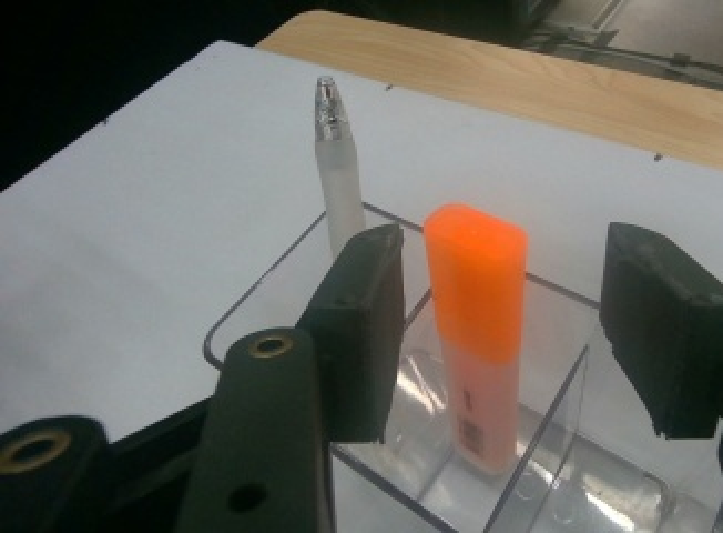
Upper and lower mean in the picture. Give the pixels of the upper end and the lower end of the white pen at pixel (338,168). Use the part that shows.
(324,76) and (350,254)
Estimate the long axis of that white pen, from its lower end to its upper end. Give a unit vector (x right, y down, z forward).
x=-0.12, y=-0.88, z=-0.46
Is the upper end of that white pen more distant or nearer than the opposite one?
Nearer
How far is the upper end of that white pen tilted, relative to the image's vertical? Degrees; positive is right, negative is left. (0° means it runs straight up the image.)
-8
